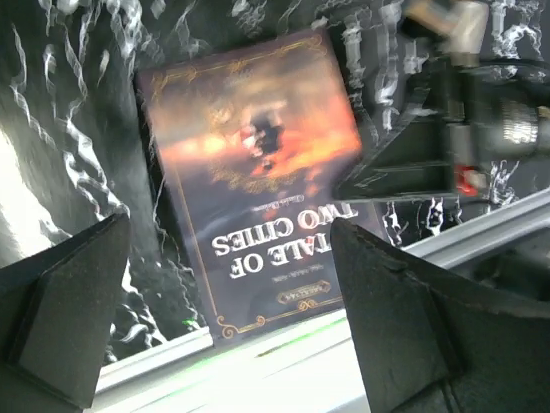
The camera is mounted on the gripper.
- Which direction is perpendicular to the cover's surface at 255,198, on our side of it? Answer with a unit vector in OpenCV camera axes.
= x=0.13, y=0.01, z=-0.99
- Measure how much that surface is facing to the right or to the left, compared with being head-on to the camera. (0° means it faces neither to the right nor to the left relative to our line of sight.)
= right by 5°
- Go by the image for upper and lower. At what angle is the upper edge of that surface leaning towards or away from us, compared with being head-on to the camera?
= 0°
